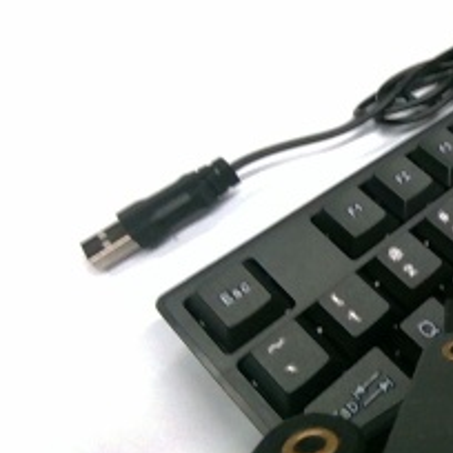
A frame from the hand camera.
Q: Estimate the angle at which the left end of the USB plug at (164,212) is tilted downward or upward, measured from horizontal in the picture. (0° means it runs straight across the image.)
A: 33° down
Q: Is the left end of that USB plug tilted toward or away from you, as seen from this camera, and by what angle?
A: 2° toward
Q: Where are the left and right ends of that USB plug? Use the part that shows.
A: (89,262) and (231,168)
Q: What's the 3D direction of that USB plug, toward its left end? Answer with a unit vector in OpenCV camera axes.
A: x=-0.78, y=0.62, z=-0.09
